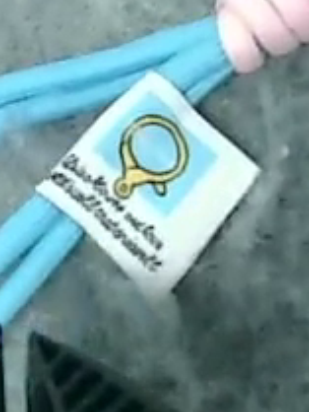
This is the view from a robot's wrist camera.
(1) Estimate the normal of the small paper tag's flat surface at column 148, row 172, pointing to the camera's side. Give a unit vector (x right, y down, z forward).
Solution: (0.08, -0.17, -0.98)
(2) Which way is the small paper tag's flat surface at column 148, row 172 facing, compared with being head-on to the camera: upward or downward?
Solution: Upward
